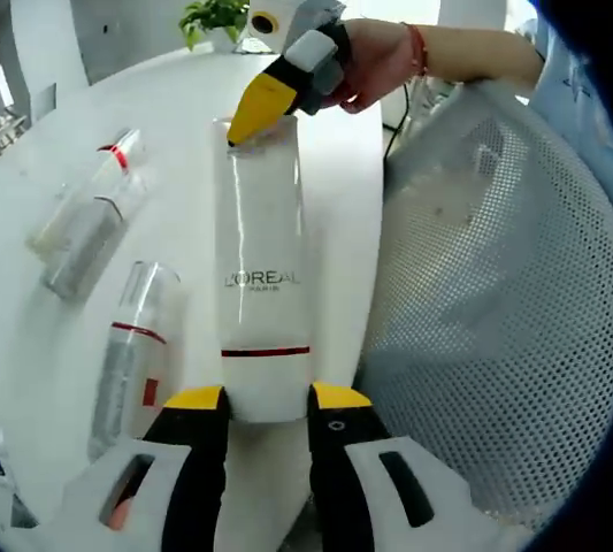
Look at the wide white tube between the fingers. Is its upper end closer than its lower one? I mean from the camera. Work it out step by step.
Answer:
Ends: upper 256,117; lower 267,422
Axis, lower to upper (right, down, forward): [-0.06, -0.99, 0.16]
Result: No
